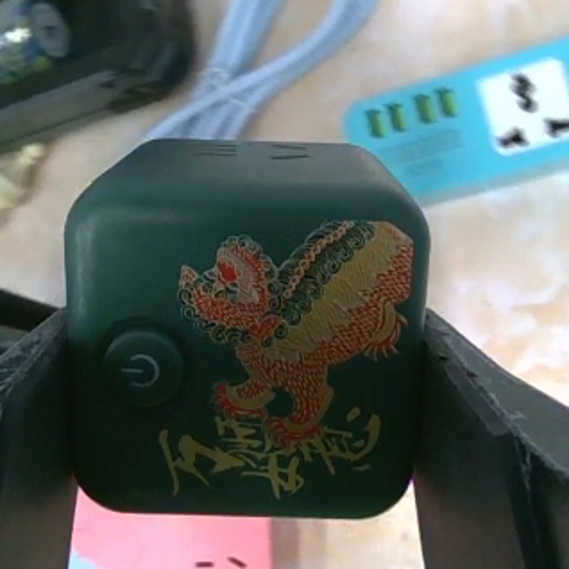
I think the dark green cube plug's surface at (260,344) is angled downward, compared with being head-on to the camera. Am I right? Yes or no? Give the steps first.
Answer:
Normal (right, down, forward): [0.02, 0.27, -0.96]
Result: Yes.
